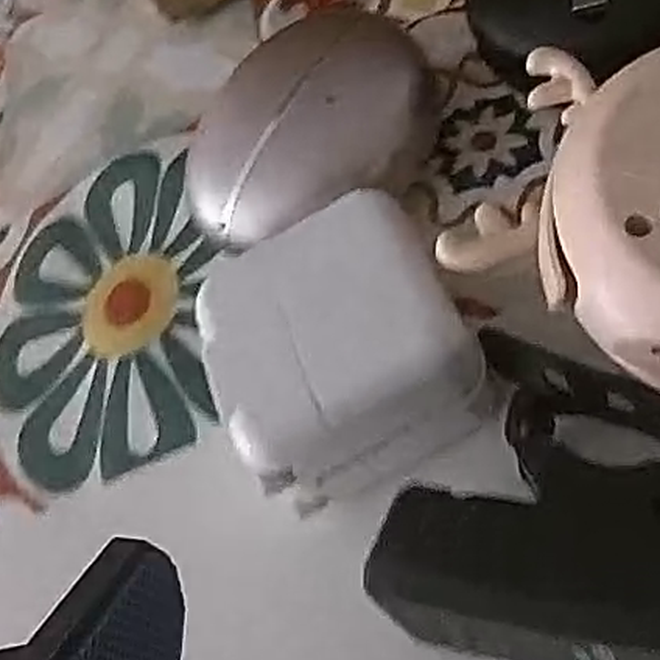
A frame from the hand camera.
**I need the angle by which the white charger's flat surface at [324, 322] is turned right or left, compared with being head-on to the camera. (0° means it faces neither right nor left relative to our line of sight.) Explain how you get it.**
Normal (right, down, forward): (-0.40, -0.43, -0.81)
Result: 27° left

